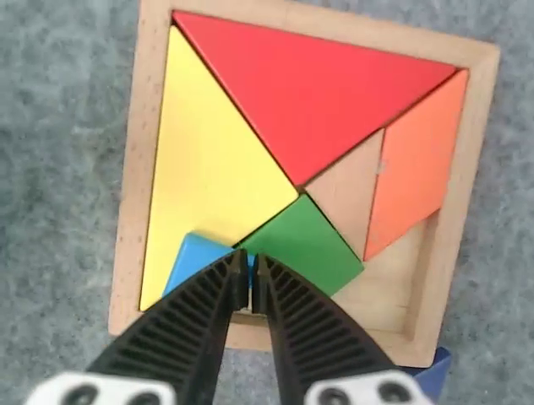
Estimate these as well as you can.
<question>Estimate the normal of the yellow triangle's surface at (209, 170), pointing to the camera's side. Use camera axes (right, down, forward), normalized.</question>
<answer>[0.06, 0.11, -0.99]</answer>
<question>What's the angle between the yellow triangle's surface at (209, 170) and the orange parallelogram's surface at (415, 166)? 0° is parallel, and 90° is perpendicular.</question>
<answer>1 degree.</answer>
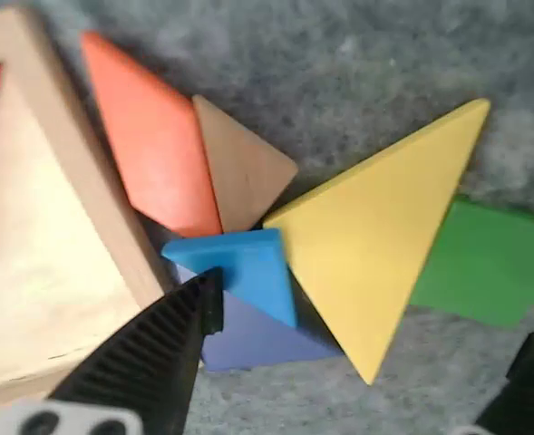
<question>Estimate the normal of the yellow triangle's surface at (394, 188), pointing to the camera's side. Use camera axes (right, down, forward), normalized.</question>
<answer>[-0.10, 0.34, -0.93]</answer>
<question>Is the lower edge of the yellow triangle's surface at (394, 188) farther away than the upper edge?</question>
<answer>Yes.</answer>
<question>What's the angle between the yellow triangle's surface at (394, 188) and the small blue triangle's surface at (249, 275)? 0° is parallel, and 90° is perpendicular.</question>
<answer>15 degrees.</answer>
